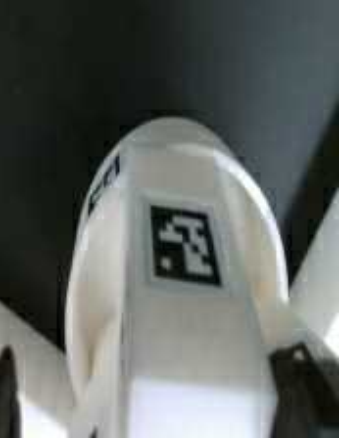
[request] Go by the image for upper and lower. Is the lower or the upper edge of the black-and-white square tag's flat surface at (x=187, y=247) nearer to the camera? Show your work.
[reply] Normal (right, down, forward): [0.16, -0.80, -0.57]
Result: Lower
